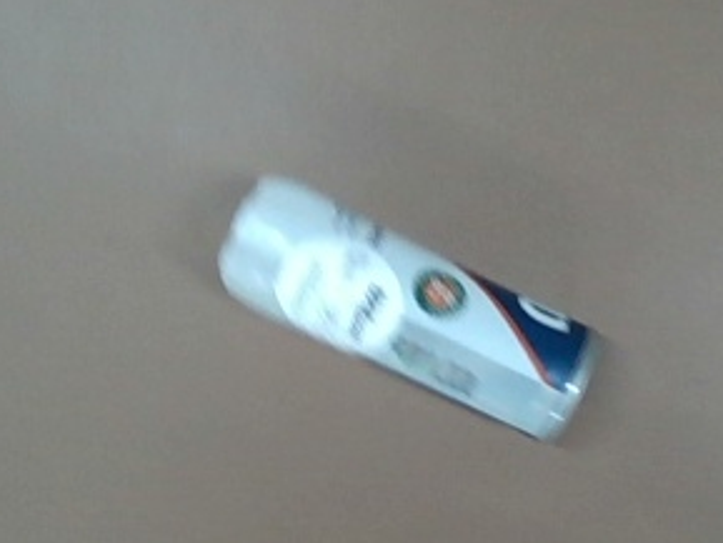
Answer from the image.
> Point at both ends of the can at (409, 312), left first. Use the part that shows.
(230, 225) and (582, 397)
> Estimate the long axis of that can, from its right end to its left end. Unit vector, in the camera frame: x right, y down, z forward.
(-0.90, -0.44, 0.05)
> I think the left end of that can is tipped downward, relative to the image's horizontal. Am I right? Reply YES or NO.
NO
